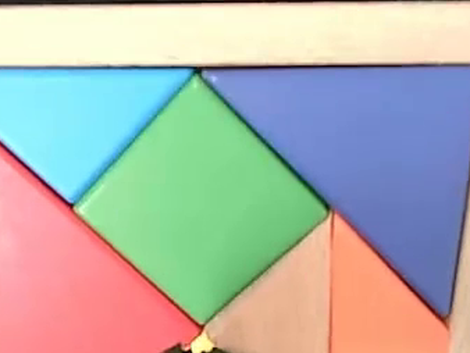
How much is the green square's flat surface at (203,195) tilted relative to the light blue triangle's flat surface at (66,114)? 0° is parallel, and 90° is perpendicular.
0 deg.
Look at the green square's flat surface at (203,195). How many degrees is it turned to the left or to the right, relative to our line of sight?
To the left by 6 deg.
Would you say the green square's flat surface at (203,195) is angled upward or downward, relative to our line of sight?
Downward.
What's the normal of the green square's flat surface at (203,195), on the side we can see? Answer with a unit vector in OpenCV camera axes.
(-0.06, 0.23, -0.97)
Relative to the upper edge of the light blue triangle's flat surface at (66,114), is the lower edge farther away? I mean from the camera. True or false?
True.
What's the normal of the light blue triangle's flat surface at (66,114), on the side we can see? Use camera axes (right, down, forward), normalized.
(-0.07, 0.23, -0.97)
